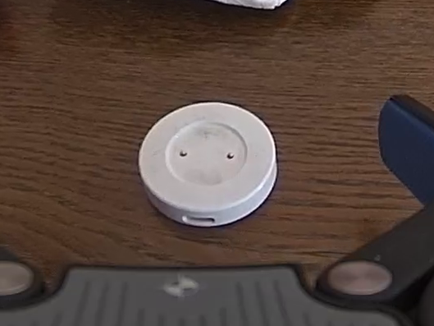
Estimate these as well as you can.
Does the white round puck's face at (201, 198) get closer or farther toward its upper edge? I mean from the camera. farther
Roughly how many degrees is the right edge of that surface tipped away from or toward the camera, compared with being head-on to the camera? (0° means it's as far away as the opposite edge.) 7° toward
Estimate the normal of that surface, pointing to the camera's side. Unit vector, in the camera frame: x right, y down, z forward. (-0.09, -0.55, -0.83)
